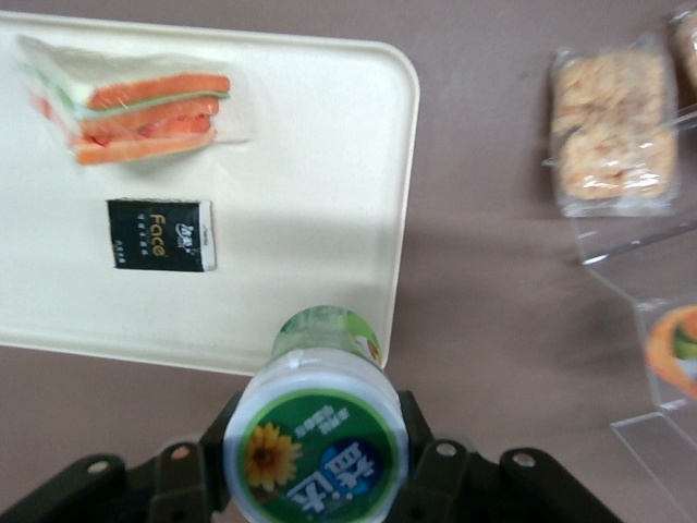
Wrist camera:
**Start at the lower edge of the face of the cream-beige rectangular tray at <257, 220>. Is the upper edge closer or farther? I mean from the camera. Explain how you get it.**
Normal (right, down, forward): x=-0.08, y=0.25, z=-0.96
Result: Closer

